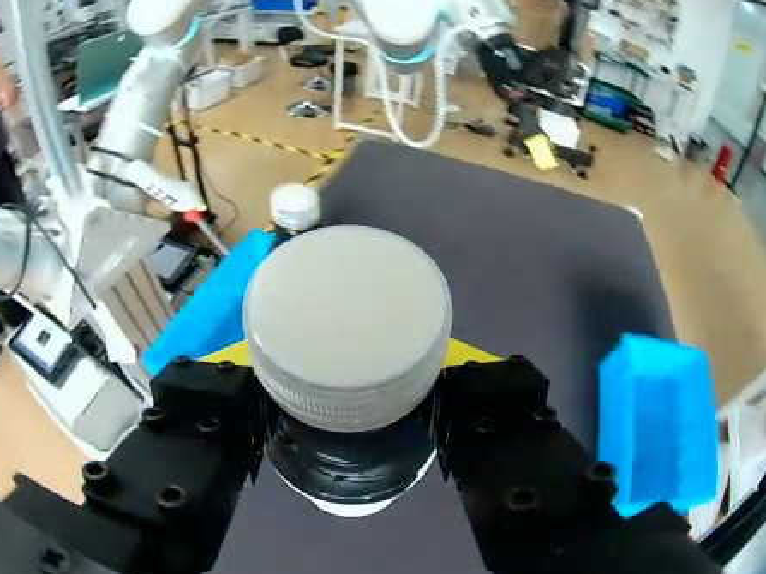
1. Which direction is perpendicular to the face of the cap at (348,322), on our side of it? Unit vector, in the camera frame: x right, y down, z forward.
x=0.04, y=-0.49, z=-0.87
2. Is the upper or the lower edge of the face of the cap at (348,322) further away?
upper
